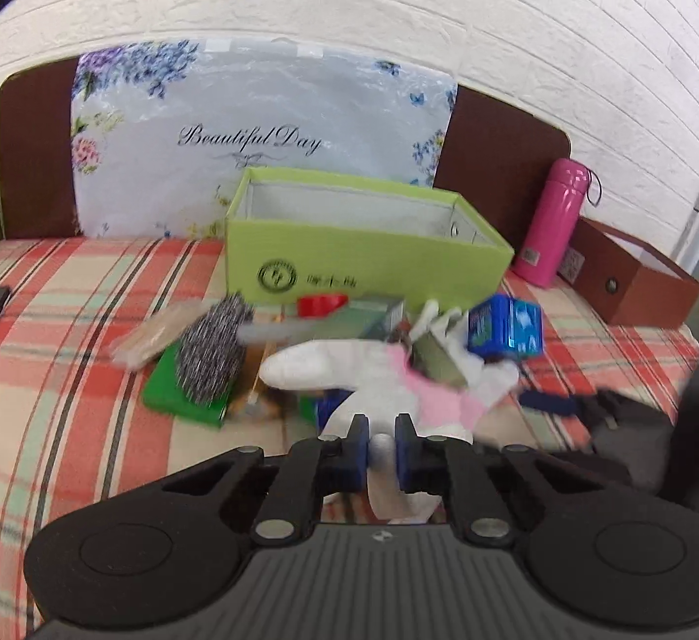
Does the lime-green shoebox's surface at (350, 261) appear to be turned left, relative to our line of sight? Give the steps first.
Normal (right, down, forward): [0.13, 0.65, -0.74]
Result: no
